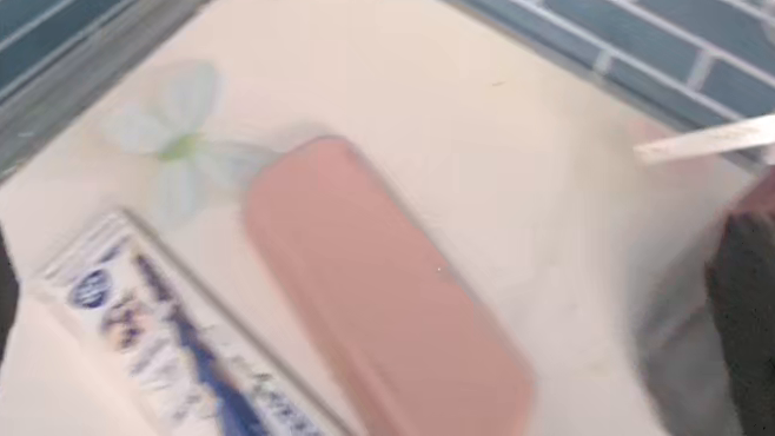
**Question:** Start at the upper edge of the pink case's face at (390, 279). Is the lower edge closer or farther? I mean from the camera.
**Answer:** closer

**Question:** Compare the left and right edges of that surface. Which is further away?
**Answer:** right

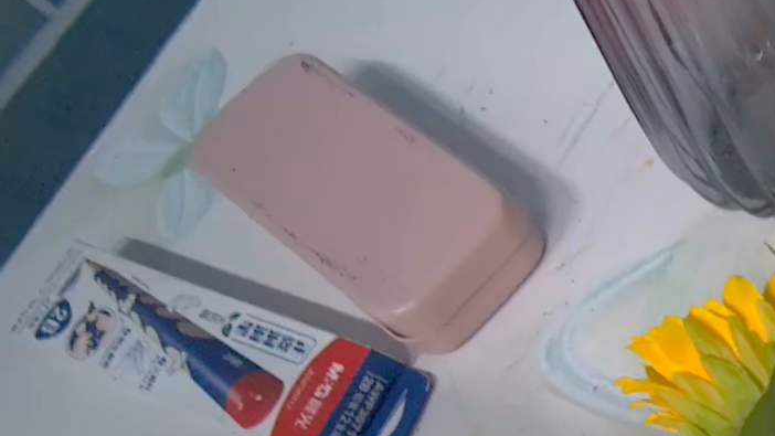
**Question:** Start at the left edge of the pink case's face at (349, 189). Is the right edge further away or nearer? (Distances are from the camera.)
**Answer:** nearer

